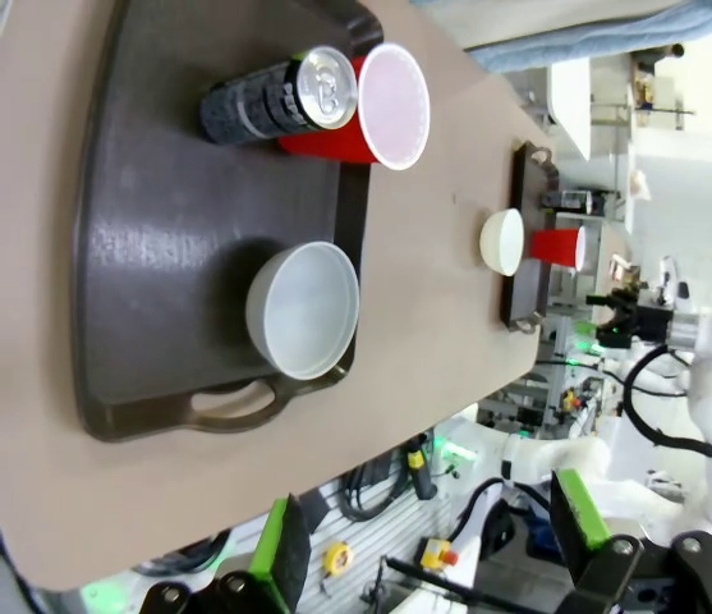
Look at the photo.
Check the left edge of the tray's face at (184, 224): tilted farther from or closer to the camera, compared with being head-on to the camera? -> closer to the camera
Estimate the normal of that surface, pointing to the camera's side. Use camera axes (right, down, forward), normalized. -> [0.79, 0.14, -0.59]
